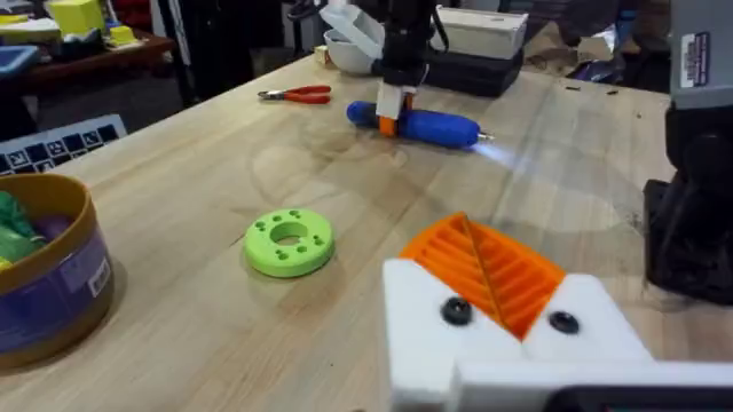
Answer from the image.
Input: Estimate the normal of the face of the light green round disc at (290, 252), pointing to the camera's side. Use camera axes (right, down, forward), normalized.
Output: x=0.01, y=-0.81, z=-0.59
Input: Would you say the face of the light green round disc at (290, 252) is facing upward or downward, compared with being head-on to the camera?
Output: upward
